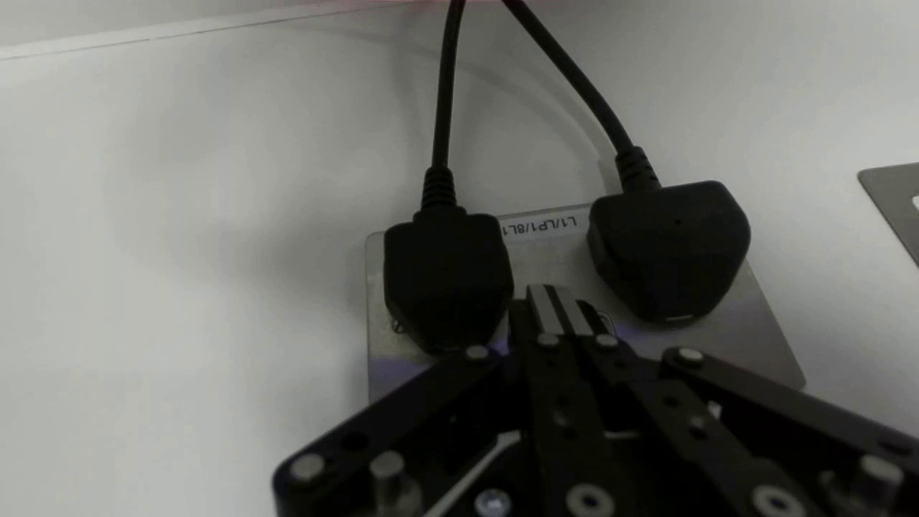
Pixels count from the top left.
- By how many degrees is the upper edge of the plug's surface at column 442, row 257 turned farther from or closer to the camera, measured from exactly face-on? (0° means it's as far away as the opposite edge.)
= Farther by 32°.
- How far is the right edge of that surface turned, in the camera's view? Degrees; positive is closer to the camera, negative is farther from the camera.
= 5
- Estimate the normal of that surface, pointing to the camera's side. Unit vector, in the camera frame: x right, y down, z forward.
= x=-0.05, y=-0.53, z=-0.85
